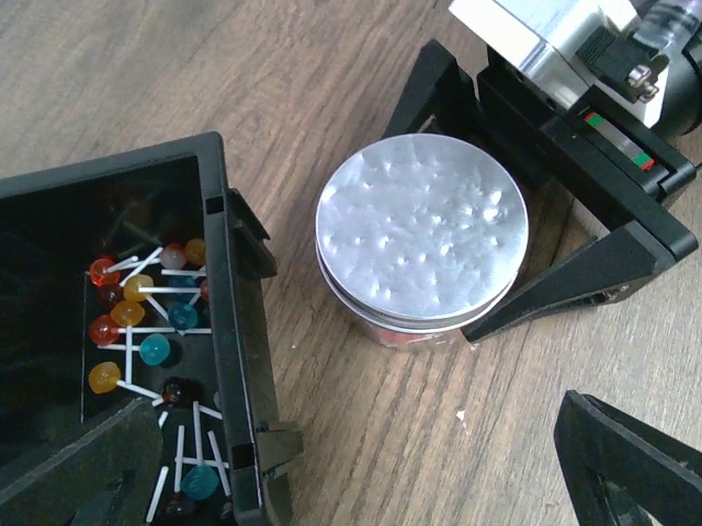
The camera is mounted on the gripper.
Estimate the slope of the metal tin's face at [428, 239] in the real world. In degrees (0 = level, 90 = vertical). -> 1 degree.
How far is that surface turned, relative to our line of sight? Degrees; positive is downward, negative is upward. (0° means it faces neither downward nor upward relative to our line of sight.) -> -24
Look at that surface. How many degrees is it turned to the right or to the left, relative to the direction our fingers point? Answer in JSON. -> {"direction": "left", "degrees": 6}
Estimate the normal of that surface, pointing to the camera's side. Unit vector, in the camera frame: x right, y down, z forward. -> (-0.09, -0.35, -0.93)
